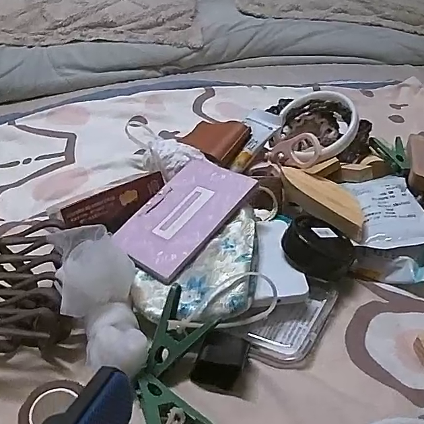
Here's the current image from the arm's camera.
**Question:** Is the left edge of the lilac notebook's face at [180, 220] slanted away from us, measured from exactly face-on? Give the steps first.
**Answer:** Normal (right, down, forward): x=-0.28, y=-0.70, z=-0.66
Result: yes

